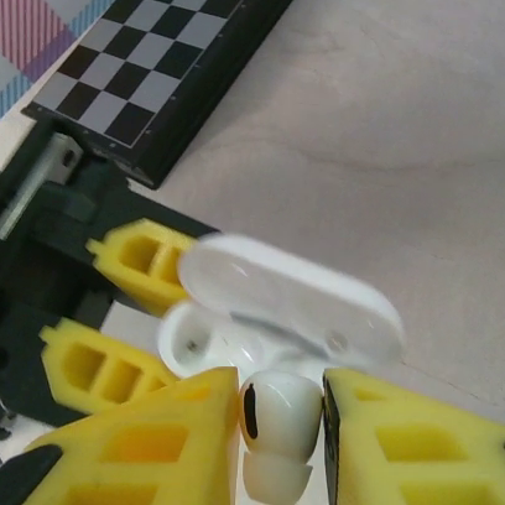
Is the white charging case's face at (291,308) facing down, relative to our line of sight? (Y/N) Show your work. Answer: Normal (right, down, forward): (-0.33, 0.53, -0.78)
Result: Y
